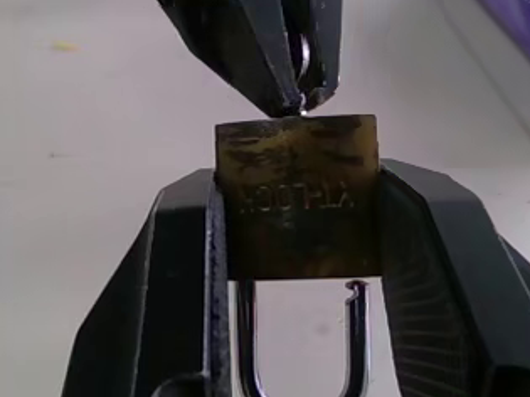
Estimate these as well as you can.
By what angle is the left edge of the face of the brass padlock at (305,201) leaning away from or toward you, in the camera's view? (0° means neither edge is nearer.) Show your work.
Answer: Normal (right, down, forward): (0.00, -0.02, -1.00)
Result: toward me by 4 deg
